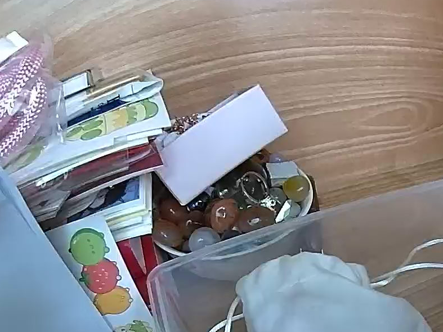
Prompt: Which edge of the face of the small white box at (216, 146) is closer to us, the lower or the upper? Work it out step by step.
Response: Normal (right, down, forward): x=0.16, y=0.20, z=-0.97
Result: the upper edge

